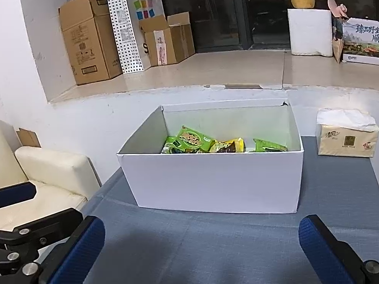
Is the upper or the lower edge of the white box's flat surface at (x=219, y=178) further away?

The lower edge.

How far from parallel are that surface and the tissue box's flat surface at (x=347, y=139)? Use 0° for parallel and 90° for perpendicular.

8°.

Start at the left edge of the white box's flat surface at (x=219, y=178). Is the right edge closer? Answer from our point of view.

Yes.

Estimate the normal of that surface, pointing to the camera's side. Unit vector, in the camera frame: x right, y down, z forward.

(-0.25, 0.53, -0.81)

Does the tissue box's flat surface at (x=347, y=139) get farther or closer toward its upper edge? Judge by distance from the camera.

Closer.

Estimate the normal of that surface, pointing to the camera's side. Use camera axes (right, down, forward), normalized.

(-0.37, 0.54, -0.75)

